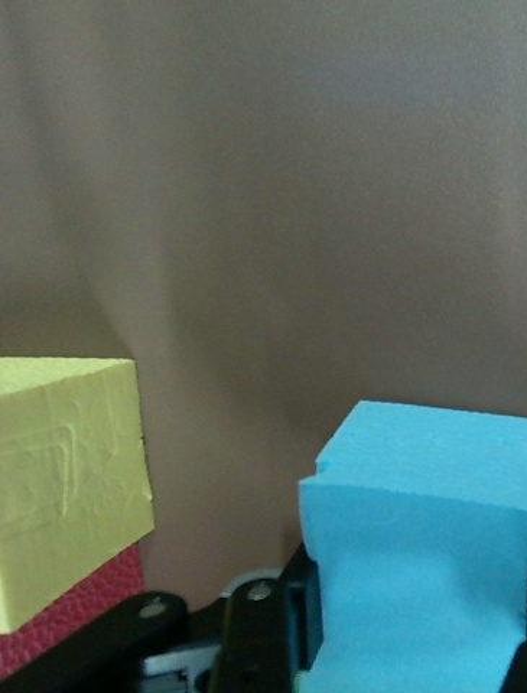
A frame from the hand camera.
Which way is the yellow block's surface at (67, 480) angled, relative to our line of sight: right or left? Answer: Right.
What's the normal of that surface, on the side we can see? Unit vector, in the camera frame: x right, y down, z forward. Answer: x=0.90, y=0.00, z=-0.44
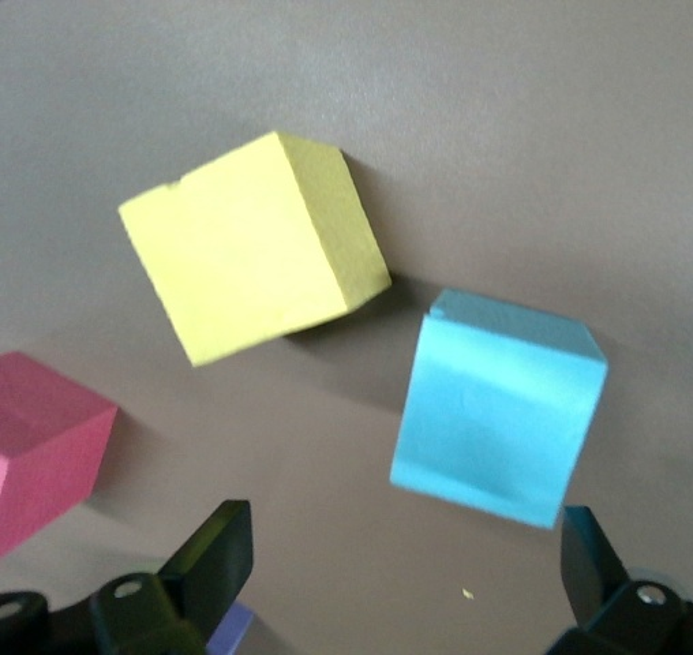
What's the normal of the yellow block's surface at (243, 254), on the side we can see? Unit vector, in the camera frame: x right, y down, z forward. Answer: x=-0.31, y=0.21, z=-0.93
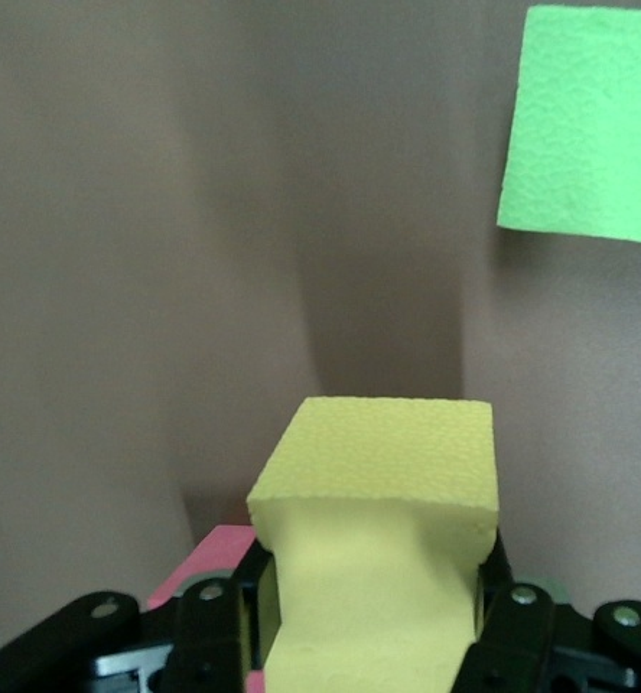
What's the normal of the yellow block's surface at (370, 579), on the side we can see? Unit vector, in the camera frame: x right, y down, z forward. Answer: x=-0.20, y=0.30, z=-0.93
